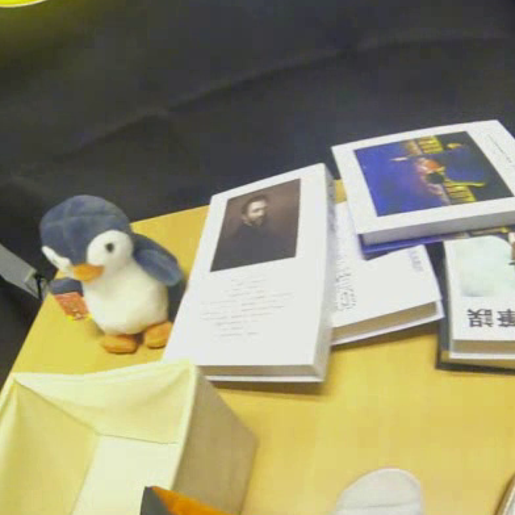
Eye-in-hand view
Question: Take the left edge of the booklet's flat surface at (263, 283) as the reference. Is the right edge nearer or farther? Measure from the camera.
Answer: nearer

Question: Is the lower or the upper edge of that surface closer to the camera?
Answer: lower

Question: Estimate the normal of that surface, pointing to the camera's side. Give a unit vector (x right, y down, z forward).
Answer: (-0.47, -0.63, -0.62)

